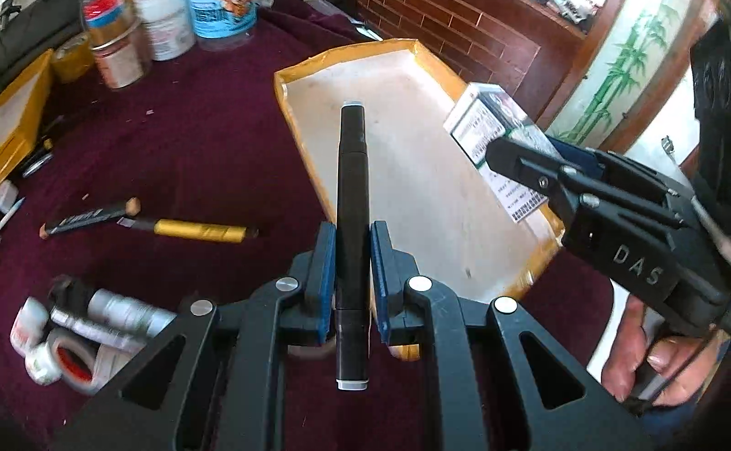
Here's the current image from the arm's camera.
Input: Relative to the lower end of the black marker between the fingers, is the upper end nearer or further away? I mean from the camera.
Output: Further away
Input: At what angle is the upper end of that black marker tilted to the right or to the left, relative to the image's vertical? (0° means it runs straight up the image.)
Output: 0°
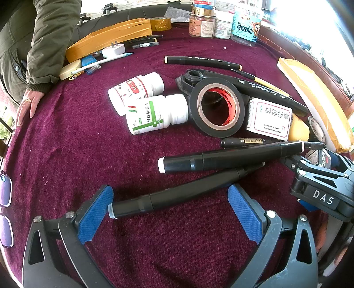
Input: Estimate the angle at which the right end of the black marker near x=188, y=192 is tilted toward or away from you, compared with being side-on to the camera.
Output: 12° away
